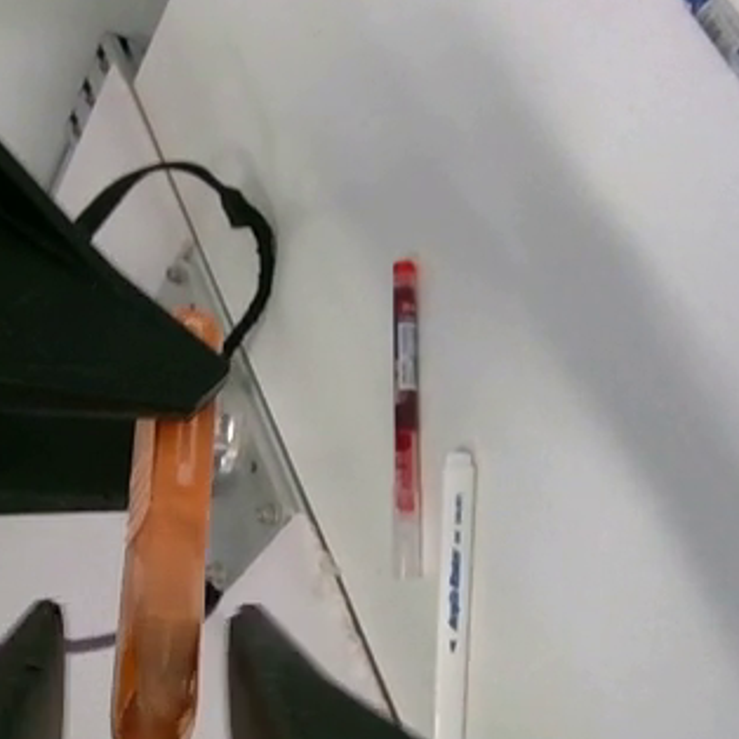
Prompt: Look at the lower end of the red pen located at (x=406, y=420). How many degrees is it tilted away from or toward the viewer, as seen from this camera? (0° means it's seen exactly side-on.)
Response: toward by 5°

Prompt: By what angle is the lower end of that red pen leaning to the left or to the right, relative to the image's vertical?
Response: right by 1°

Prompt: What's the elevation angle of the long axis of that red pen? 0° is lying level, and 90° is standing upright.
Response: 2°

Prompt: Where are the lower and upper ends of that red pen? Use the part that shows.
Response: (x=408, y=577) and (x=404, y=259)

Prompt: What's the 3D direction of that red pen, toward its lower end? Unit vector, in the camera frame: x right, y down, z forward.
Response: x=0.02, y=0.99, z=-0.13

